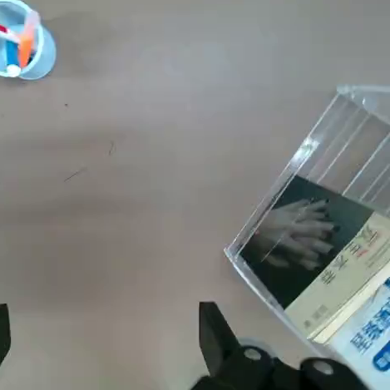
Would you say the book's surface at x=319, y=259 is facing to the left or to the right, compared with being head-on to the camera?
To the left.

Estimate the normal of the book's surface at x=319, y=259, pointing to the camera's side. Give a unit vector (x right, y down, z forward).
[-0.74, -0.48, -0.46]

